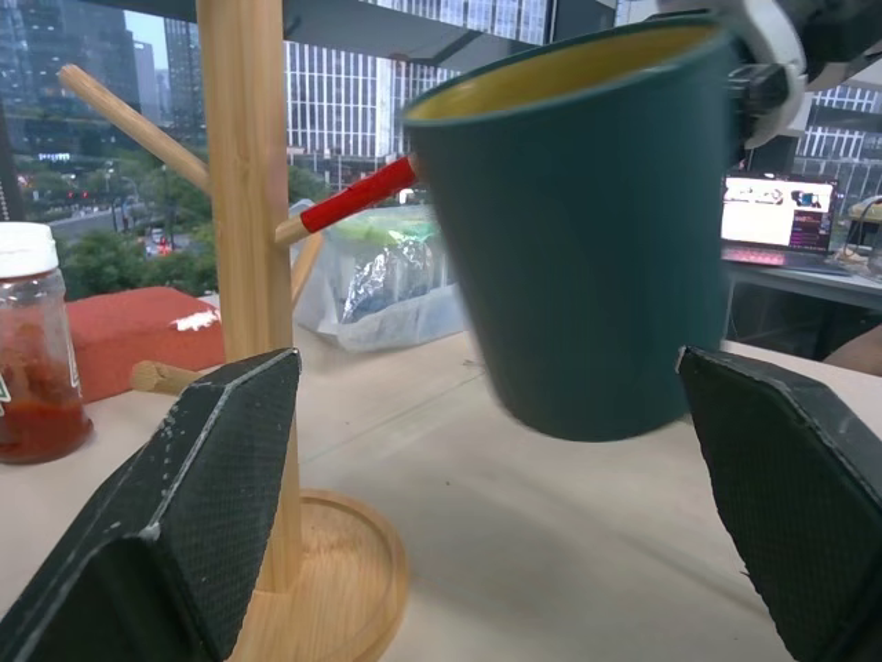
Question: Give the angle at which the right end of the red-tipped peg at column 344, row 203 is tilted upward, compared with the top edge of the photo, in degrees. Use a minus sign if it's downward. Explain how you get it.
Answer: Ends: right column 413, row 168; left column 275, row 239
Result: 27

